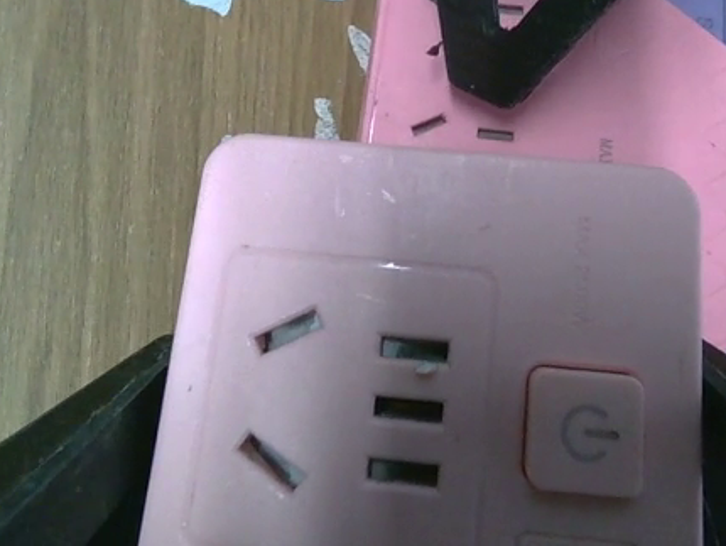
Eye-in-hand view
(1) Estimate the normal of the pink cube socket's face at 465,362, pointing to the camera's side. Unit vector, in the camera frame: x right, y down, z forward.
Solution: (-0.12, -0.06, -0.99)
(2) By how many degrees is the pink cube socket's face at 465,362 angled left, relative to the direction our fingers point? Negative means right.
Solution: 2
